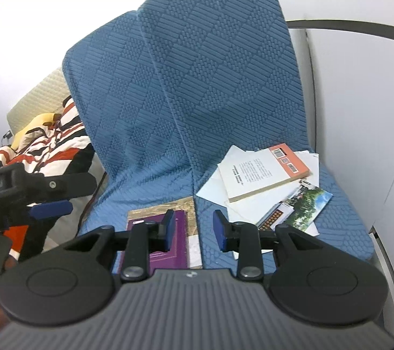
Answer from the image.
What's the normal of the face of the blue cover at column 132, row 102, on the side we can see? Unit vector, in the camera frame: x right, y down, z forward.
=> [-0.20, 0.57, -0.80]
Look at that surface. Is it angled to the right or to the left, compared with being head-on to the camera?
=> Left
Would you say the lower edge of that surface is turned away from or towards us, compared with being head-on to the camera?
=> Away
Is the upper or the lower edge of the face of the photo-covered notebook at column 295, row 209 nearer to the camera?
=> Lower
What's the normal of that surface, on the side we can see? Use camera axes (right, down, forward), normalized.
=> [-0.33, -0.74, -0.58]
